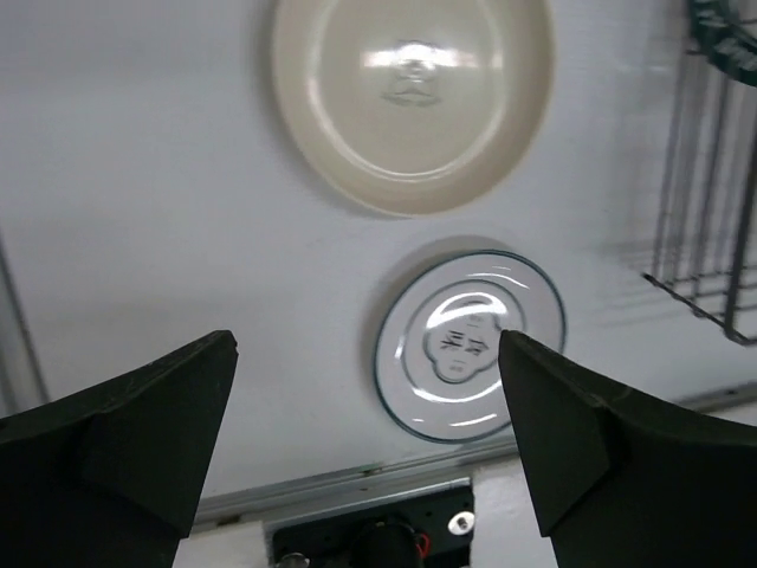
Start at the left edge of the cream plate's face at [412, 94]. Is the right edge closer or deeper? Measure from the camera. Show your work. Normal (right, down, forward): (0.29, 0.25, -0.92)
Result: Deeper.
